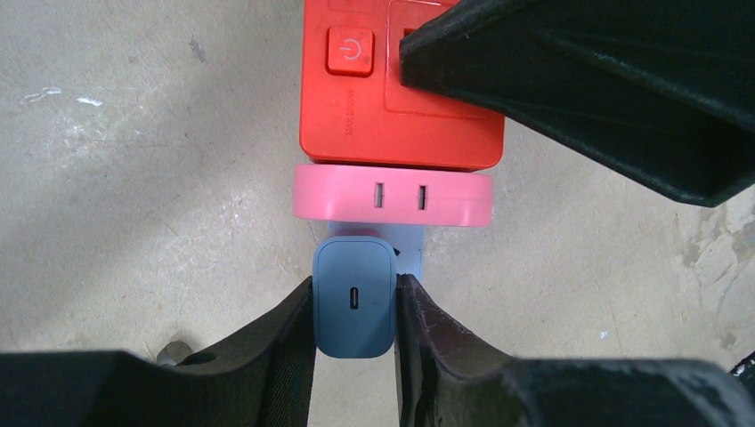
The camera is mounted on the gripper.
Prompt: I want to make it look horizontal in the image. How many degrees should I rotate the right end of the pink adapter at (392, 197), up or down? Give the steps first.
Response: Ends: right (492, 200); left (293, 194)
Result: turn it up by 2 degrees

